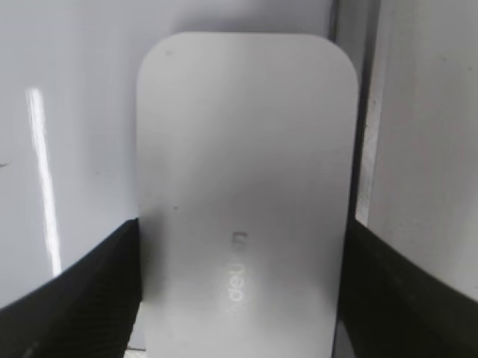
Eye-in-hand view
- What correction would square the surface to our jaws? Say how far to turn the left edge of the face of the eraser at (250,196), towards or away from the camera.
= Turn it 3° towards the camera
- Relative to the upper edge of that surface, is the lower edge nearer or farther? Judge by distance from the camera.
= Farther
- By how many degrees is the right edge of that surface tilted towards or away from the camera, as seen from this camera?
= 0°
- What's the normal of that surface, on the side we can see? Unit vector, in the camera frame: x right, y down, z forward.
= x=-0.03, y=0.19, z=-0.98
